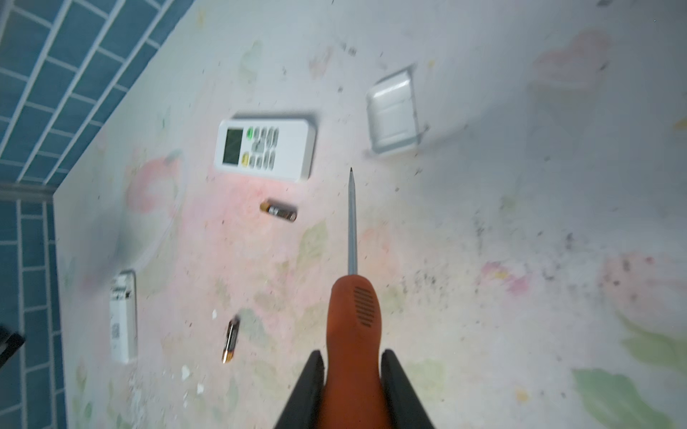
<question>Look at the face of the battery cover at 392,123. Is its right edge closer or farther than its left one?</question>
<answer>Closer</answer>
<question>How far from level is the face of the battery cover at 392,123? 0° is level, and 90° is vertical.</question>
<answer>1°</answer>
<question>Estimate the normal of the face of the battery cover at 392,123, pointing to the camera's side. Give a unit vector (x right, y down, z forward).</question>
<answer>(-0.50, -0.05, -0.87)</answer>
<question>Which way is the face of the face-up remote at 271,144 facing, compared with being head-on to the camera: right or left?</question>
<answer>Left</answer>
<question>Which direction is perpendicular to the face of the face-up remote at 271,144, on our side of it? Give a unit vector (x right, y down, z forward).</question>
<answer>(-0.49, -0.06, -0.87)</answer>
